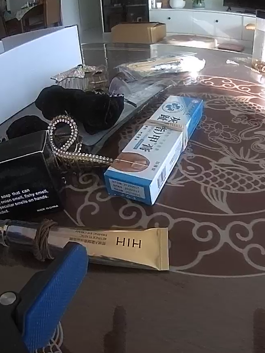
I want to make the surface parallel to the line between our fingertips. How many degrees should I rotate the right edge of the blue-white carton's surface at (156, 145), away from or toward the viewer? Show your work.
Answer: Normal (right, down, forward): [-0.14, -0.72, -0.68]
Line between the fingertips: [0.97, 0.00, -0.23]
Result: Turn it toward the viewer by 1 degree
